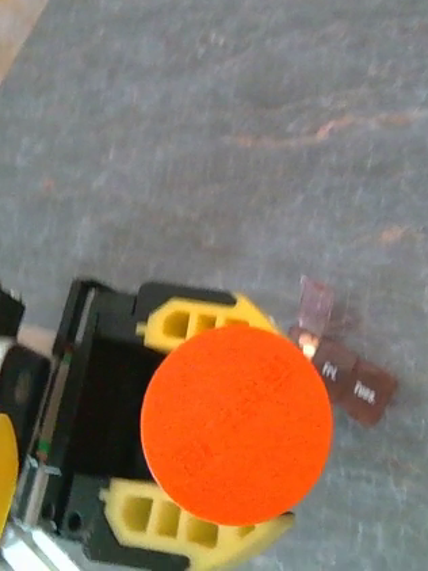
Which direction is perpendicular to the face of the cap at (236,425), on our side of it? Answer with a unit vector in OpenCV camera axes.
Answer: (0.02, -0.28, -0.96)
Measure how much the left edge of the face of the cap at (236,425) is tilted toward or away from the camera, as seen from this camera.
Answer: Toward by 4°
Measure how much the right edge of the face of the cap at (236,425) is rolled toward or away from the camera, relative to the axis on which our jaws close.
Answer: Away by 4°
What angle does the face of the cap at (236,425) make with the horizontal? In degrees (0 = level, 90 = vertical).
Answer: 29°
